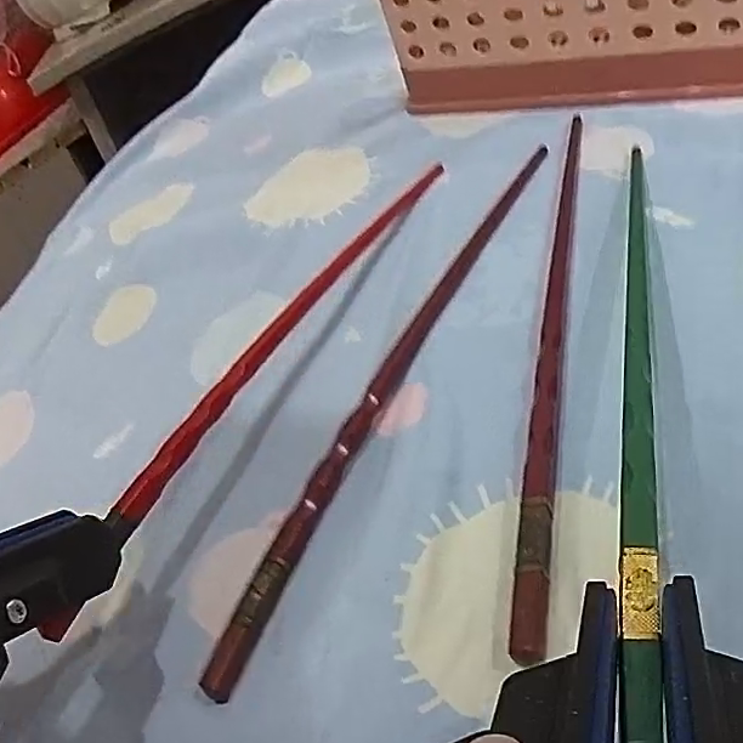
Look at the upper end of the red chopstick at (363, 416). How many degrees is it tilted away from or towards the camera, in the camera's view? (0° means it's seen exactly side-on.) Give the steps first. Ends: upper (546, 147); lower (209, 699)
Axis, lower to upper (right, down, forward): x=0.47, y=-0.70, z=0.54
Result: 36 degrees away
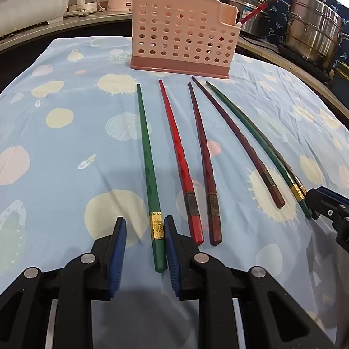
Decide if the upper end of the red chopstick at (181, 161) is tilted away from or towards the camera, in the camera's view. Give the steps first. Ends: upper (159, 79); lower (198, 245)
Axis, lower to upper (right, down, forward): x=-0.15, y=-0.79, z=0.60
Result: away
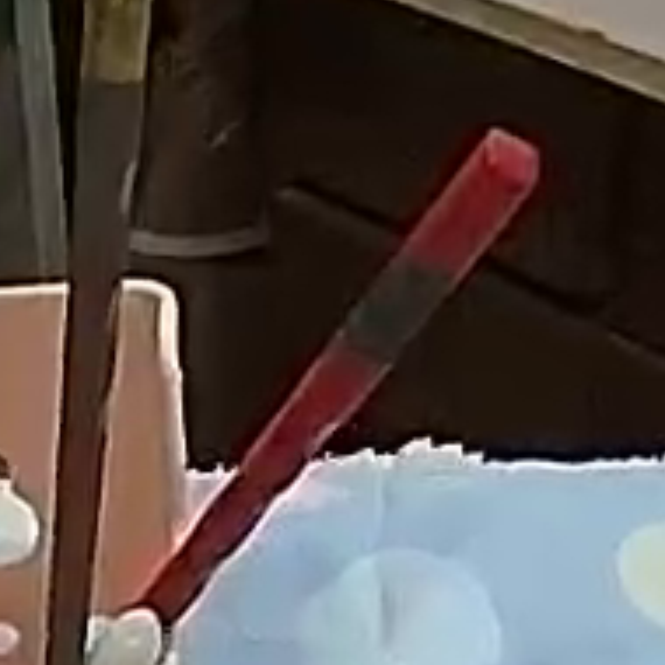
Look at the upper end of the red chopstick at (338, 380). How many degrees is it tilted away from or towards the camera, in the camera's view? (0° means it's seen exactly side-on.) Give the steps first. Ends: upper (526, 140); lower (151, 620)
Axis, lower to upper (right, down, forward): x=0.45, y=-0.60, z=-0.66
Result: 43 degrees towards
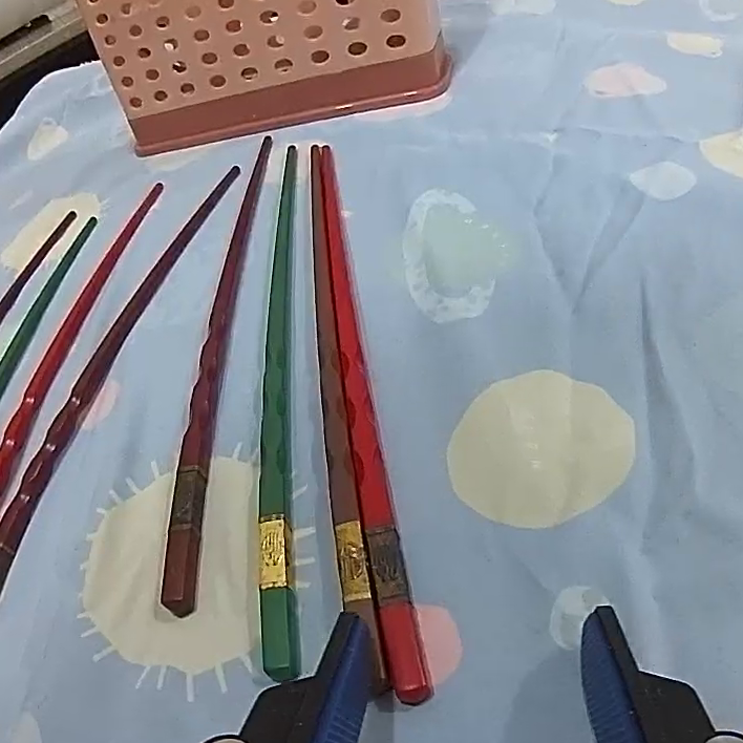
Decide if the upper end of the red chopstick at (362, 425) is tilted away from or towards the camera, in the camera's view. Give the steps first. Ends: upper (324, 145); lower (415, 703)
Axis, lower to upper (right, down, forward): x=-0.13, y=-0.69, z=0.71
Result: away
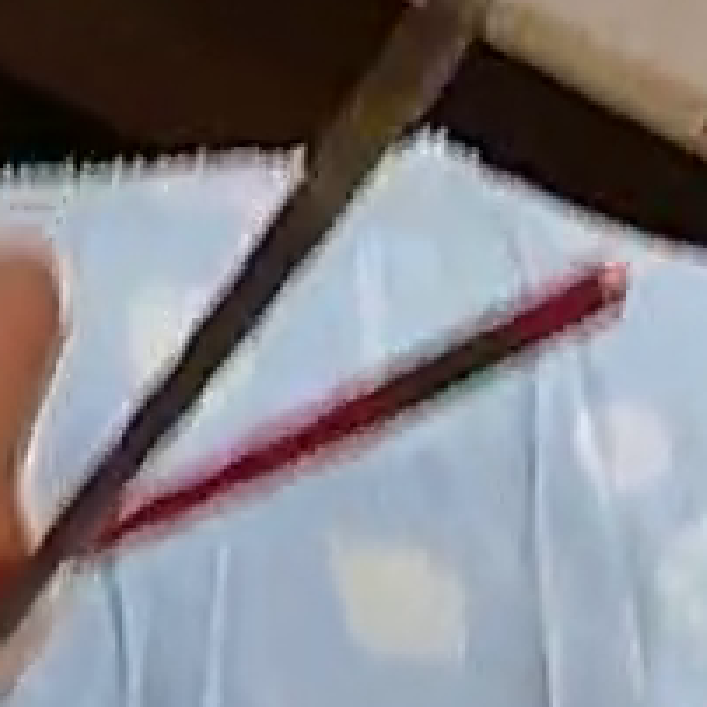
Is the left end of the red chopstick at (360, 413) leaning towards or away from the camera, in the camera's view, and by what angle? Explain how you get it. Ends: left (88, 542); right (625, 273)
Axis, right to left (right, down, forward): x=-0.80, y=0.40, z=0.45
Result: 28 degrees away
